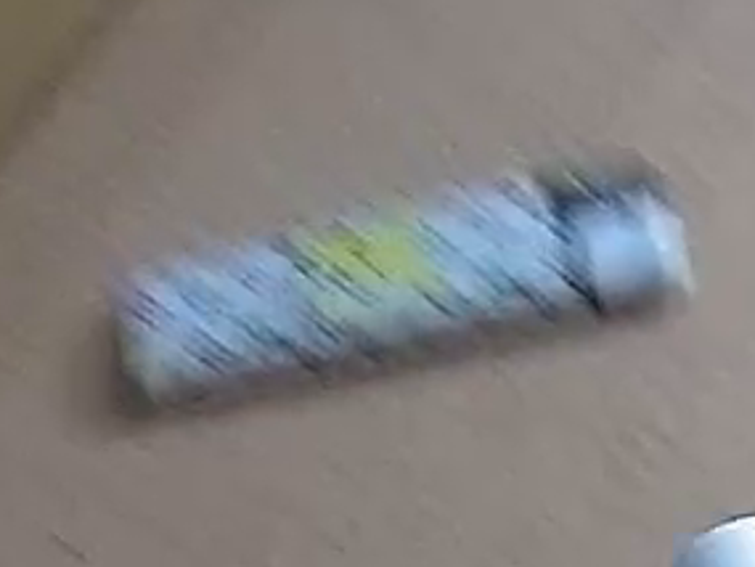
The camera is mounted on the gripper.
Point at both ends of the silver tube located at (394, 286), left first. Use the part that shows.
(109, 356) and (683, 221)
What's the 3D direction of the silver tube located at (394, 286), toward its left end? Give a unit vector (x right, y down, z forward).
[-0.96, 0.22, 0.17]
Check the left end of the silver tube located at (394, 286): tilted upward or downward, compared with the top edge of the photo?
down
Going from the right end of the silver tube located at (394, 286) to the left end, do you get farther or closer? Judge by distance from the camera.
farther
